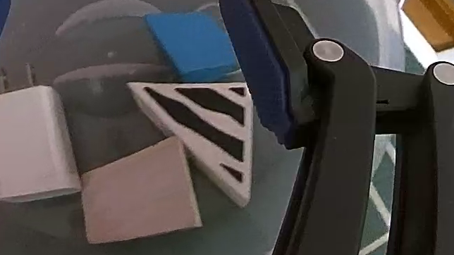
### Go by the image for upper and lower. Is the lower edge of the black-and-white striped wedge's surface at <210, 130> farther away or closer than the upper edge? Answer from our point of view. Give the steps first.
Normal (right, down, forward): [0.01, -0.29, -0.96]
Result: closer

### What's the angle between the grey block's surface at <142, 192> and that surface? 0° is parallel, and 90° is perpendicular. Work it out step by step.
Normal (right, down, forward): [-0.62, 0.06, -0.79]
Other normal: [0.01, -0.29, -0.96]
Result: 43°

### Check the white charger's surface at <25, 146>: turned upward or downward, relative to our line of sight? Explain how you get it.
Normal (right, down, forward): [0.05, -0.22, -0.98]
Result: up

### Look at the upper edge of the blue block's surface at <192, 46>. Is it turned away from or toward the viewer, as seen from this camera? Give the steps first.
Normal (right, down, forward): [0.55, -0.56, -0.61]
Result: away

